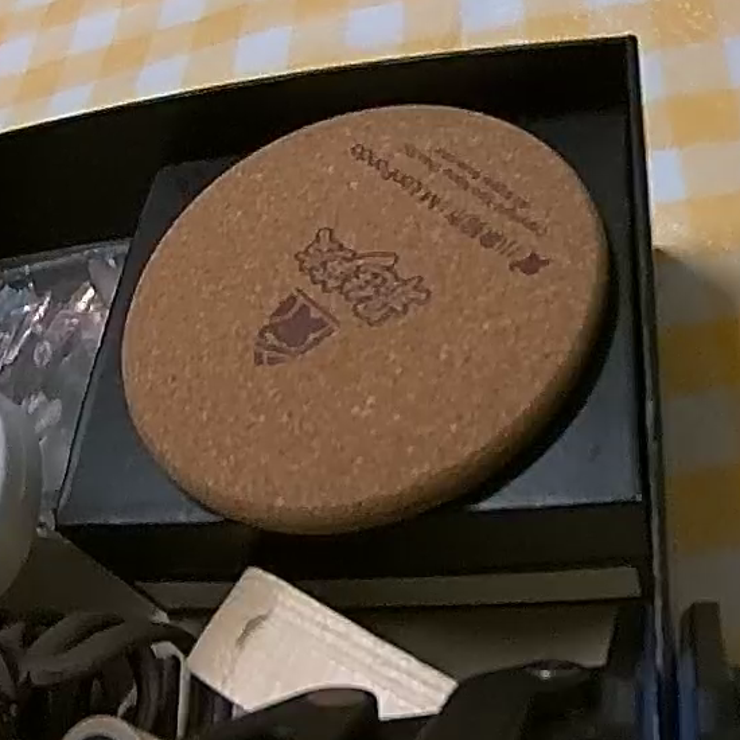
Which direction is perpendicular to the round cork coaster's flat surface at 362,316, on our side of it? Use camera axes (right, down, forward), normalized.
x=-0.31, y=-0.53, z=-0.79

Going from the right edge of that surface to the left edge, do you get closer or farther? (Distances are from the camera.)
farther

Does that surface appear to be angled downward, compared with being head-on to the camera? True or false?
false

